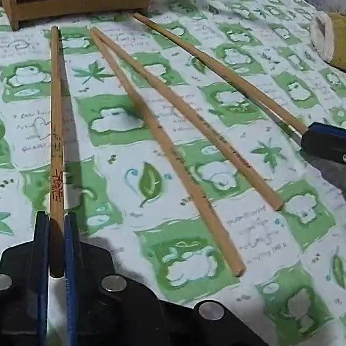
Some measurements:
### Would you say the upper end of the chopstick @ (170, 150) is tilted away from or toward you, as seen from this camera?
away

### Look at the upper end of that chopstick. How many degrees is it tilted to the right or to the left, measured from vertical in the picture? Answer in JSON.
{"direction": "left", "degrees": 32}

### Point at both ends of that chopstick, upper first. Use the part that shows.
(88, 31) and (240, 275)

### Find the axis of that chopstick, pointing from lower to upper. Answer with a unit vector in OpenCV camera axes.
(-0.48, -0.79, 0.37)

